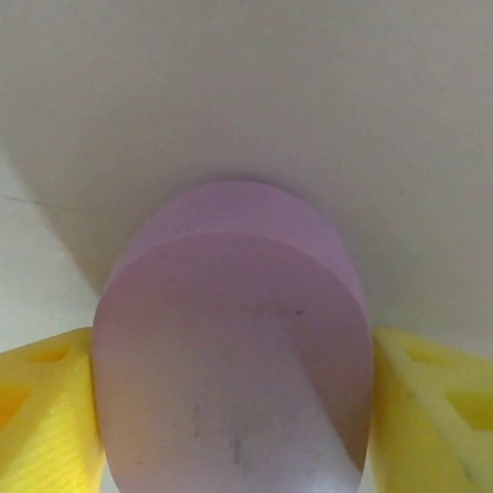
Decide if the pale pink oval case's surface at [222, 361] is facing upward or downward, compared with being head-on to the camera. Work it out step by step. Normal (right, down, forward): x=0.01, y=0.39, z=-0.92
Result: down
